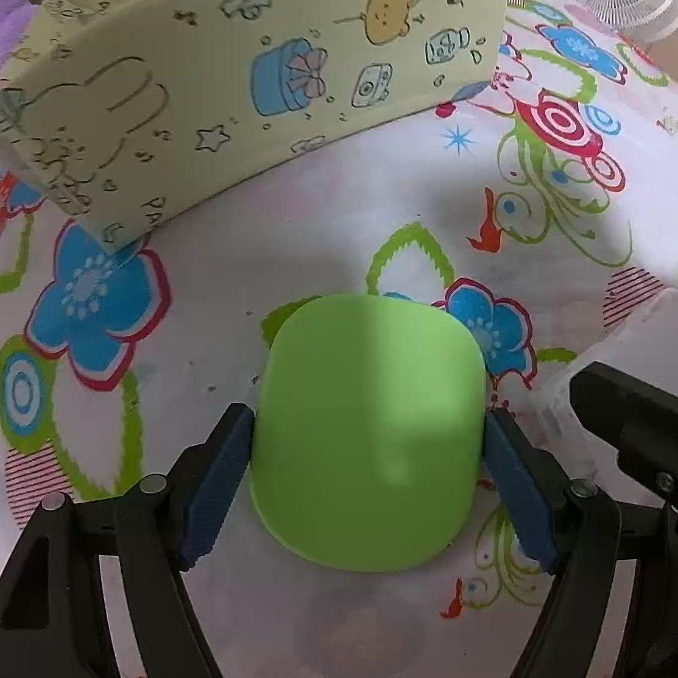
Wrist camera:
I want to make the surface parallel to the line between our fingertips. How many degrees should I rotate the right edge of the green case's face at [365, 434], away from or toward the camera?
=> 0°
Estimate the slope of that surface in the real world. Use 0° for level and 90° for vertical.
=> 2°
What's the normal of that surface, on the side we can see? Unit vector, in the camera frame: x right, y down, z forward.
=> (-0.05, -0.28, -0.96)
